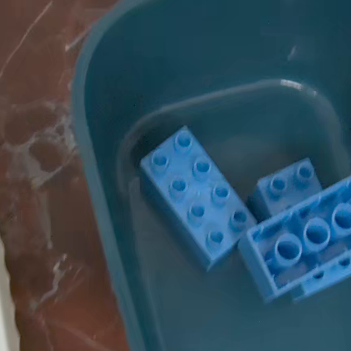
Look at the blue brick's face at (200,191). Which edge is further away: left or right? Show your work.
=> Normal (right, down, forward): (0.08, -0.44, -0.89)
Result: right
